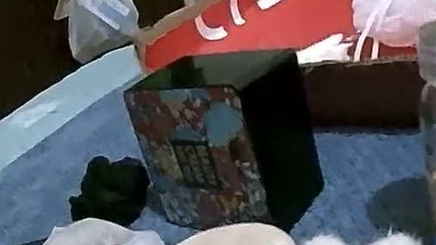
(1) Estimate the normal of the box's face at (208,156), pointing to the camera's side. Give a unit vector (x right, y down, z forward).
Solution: [-0.61, 0.43, -0.66]
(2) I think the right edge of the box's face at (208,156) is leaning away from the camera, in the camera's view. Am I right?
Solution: No.
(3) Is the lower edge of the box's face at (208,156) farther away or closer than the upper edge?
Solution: Farther away.
